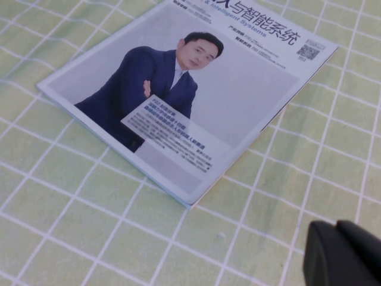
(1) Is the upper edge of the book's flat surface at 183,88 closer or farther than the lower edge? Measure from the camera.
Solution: farther
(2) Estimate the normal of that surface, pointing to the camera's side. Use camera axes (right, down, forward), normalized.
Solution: (0.09, -0.54, -0.84)
